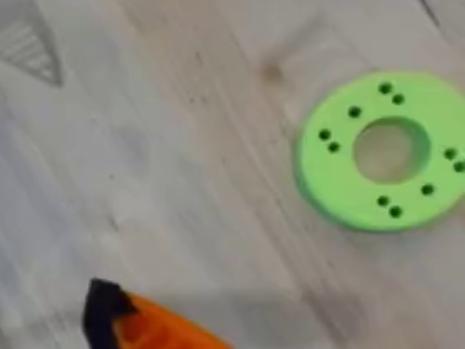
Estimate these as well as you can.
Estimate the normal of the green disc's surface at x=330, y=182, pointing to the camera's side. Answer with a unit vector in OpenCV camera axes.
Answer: [0.14, -0.12, -0.98]
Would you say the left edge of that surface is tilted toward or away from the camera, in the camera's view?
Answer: toward
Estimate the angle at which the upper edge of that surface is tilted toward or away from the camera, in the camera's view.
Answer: 6° away
